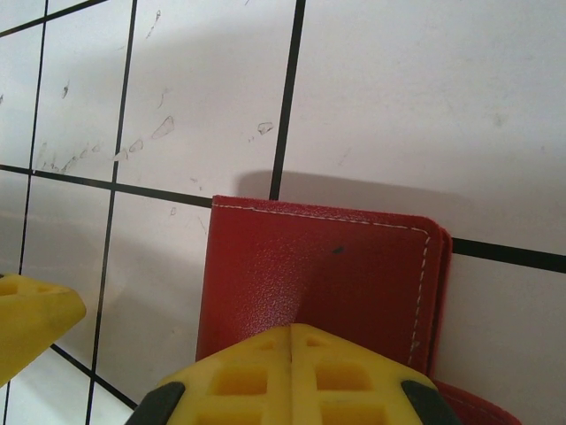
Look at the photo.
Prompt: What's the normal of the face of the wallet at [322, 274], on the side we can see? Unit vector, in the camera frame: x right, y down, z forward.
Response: x=-0.52, y=-0.02, z=-0.85

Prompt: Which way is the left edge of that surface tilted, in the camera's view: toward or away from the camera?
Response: away from the camera

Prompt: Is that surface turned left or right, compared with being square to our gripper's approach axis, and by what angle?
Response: 34° left

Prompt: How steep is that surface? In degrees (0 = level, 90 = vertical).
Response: 2°

